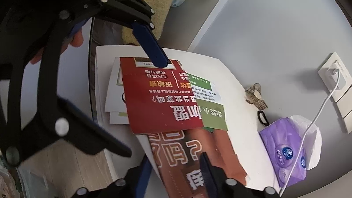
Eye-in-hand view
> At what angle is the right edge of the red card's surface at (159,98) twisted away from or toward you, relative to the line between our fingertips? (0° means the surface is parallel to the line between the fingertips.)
Away by 26°.
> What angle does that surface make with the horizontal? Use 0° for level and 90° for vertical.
6°.
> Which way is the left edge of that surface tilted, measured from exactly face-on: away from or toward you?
Toward.
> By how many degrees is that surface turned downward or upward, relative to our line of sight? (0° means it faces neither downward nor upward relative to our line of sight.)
Up by 37°.
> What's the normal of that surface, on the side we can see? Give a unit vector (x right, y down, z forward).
(0.44, -0.56, -0.70)
